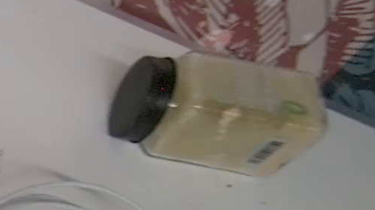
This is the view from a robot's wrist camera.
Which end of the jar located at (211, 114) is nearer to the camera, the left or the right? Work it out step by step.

Ends: left (116, 92); right (320, 139)
Axis, right to left (right, down, forward): x=-0.82, y=-0.30, z=-0.48
Result: the left end

